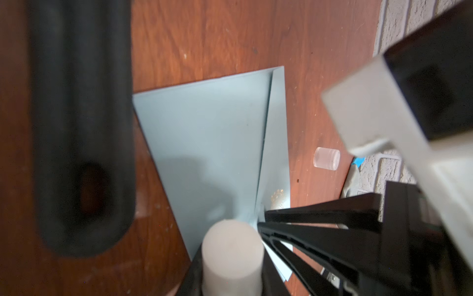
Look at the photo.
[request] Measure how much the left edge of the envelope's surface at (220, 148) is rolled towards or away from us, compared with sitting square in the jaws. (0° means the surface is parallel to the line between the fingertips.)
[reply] Towards us by 44 deg
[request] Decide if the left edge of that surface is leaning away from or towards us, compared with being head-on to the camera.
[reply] Towards us
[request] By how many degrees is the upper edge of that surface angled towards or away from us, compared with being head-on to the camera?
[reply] Towards us by 10 deg
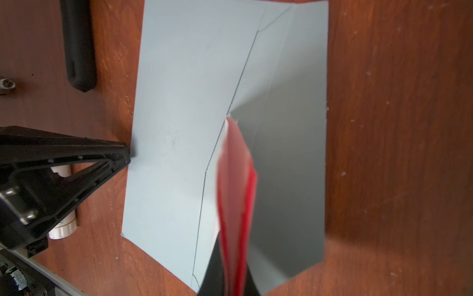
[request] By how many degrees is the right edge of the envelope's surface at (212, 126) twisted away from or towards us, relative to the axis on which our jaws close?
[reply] Towards us by 23 deg
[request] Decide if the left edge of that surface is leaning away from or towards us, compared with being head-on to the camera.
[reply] Away from us
